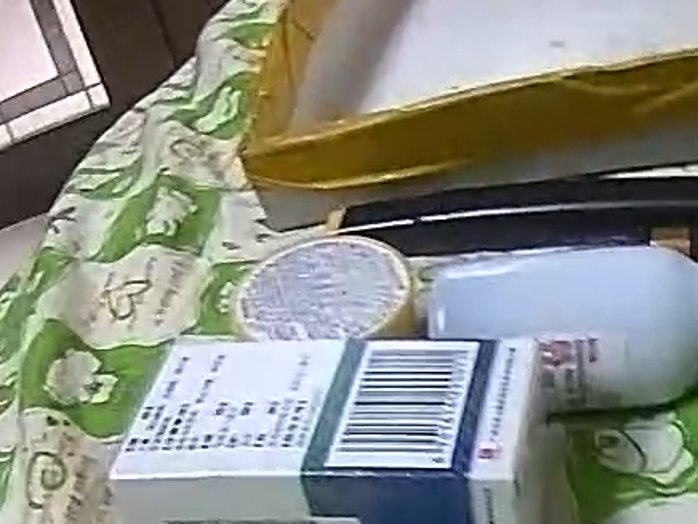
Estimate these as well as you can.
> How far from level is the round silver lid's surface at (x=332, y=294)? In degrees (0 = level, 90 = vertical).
13°
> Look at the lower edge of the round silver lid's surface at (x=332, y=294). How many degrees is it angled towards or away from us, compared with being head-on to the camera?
towards by 52°
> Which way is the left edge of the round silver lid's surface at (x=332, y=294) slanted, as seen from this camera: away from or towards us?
away
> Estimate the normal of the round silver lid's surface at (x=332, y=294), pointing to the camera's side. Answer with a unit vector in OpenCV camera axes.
(-0.10, -0.80, -0.59)
